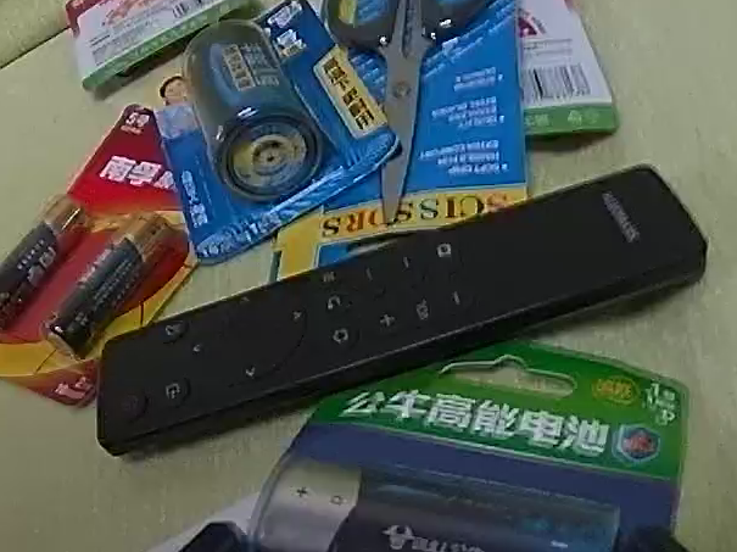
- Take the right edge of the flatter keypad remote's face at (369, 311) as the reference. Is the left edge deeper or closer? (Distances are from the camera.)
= deeper
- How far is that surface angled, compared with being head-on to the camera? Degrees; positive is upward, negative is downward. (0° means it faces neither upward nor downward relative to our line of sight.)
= 40
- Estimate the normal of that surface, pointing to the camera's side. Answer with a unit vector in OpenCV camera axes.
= x=-0.27, y=-0.65, z=-0.71
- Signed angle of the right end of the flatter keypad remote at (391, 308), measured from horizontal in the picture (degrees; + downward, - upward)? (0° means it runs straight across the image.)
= -18
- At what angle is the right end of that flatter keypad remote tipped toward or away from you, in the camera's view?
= toward by 4°
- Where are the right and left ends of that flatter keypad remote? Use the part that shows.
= (695, 210) and (89, 409)
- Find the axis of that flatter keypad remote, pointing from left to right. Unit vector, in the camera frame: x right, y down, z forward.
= x=0.95, y=-0.31, z=-0.07
